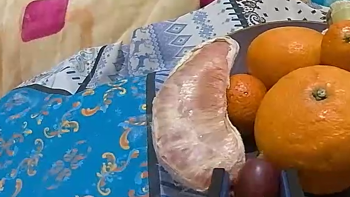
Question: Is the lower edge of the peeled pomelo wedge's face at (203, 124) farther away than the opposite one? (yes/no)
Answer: No.

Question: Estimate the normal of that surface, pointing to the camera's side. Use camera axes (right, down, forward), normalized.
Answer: [-0.01, -0.58, -0.81]

